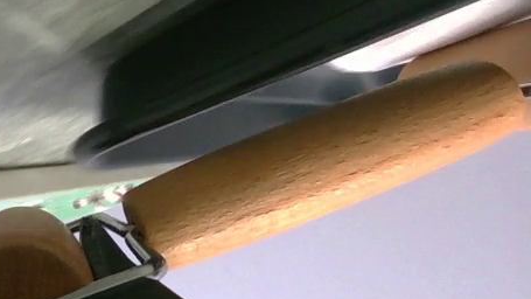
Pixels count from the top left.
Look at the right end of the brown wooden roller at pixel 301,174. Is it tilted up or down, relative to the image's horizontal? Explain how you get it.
Ends: right 518,85; left 137,241
Result: Up.
